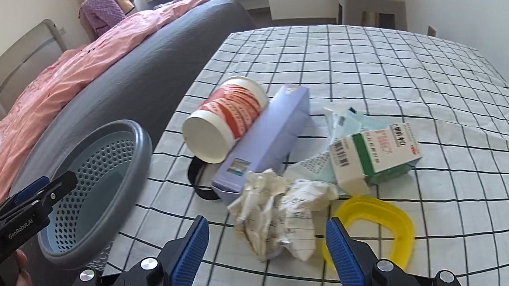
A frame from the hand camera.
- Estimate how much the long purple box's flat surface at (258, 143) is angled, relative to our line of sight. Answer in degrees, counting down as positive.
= -44
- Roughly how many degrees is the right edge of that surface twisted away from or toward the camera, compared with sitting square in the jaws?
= 10 degrees toward
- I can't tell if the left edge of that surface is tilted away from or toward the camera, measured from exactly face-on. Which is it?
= Away
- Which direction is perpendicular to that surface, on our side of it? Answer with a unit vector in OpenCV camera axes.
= x=-0.21, y=-0.68, z=-0.70
